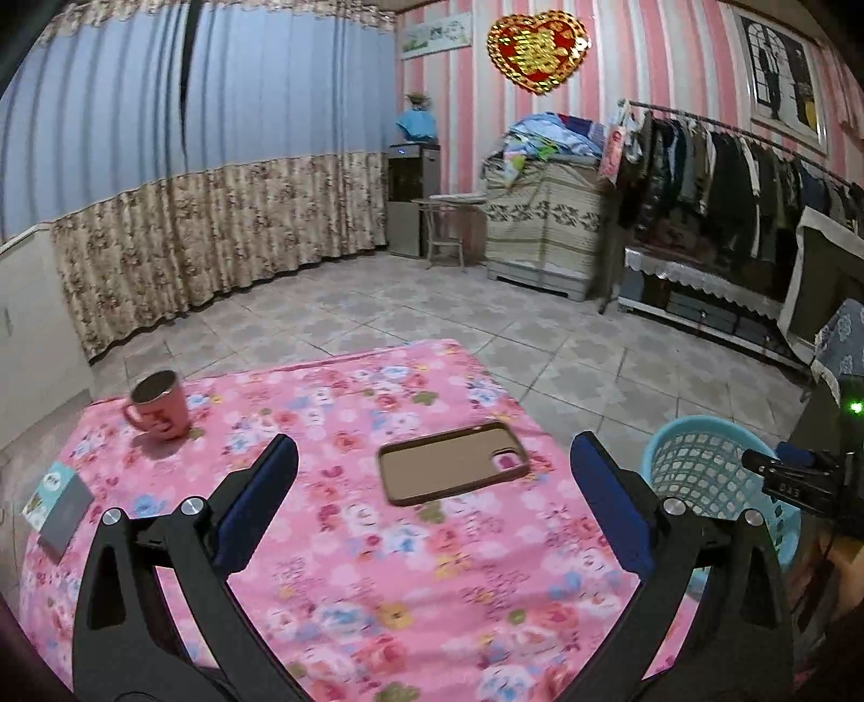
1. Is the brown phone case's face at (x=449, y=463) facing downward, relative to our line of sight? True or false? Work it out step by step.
Normal (right, down, forward): [0.01, -0.86, -0.51]
Result: False.
